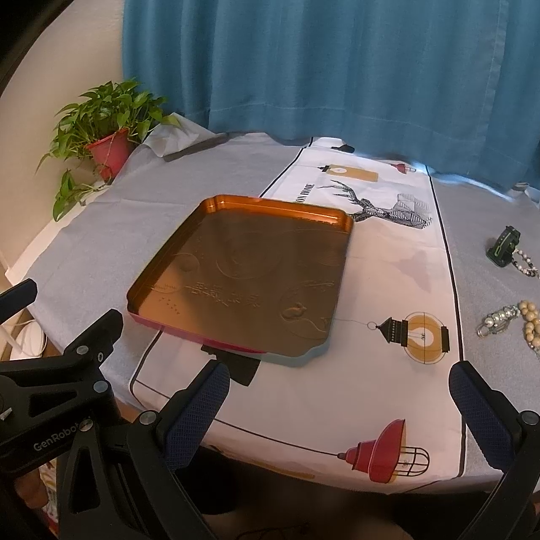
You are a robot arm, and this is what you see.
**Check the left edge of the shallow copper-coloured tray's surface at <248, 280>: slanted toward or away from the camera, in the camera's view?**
Away

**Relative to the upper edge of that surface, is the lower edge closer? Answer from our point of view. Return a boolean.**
True

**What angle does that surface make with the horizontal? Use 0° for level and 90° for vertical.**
0 deg

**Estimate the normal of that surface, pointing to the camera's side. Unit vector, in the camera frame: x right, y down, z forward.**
[-0.09, -0.72, -0.69]

